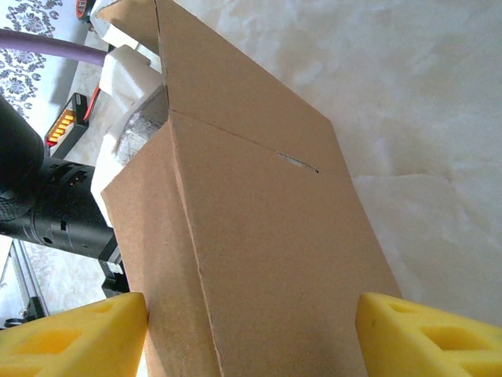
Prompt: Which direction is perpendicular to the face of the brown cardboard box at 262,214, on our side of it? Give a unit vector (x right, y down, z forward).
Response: (0.75, -0.39, -0.53)

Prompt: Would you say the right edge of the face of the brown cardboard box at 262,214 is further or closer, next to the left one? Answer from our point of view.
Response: further

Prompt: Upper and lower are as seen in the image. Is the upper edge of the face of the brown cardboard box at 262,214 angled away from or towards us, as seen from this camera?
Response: away from us

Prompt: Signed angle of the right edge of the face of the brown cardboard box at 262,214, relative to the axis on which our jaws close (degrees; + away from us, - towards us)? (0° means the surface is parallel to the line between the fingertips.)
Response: 48

